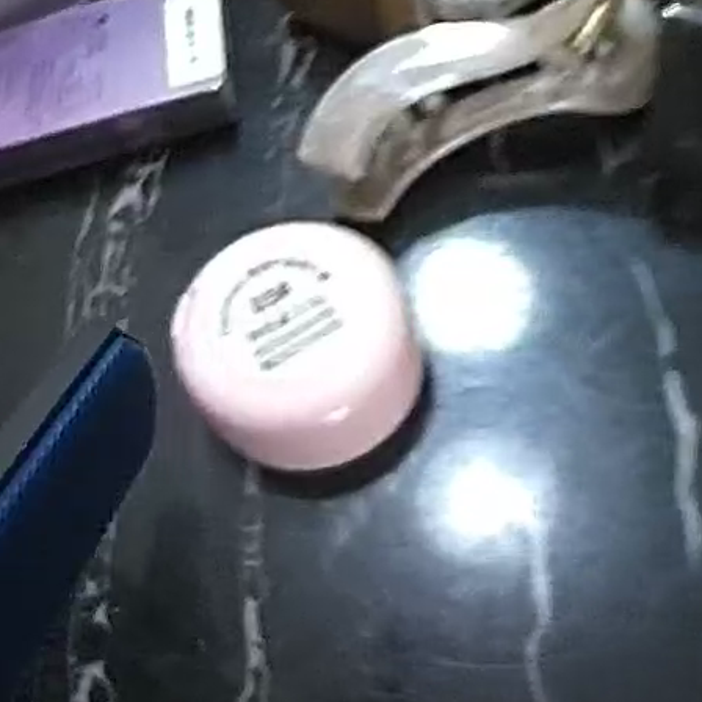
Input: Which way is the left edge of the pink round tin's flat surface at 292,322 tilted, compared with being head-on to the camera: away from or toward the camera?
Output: away from the camera
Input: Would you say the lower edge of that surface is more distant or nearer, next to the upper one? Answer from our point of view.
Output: nearer
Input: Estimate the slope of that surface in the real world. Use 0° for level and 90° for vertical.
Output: 0°
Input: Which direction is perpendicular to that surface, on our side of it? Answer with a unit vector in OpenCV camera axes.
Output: [-0.23, -0.45, -0.86]
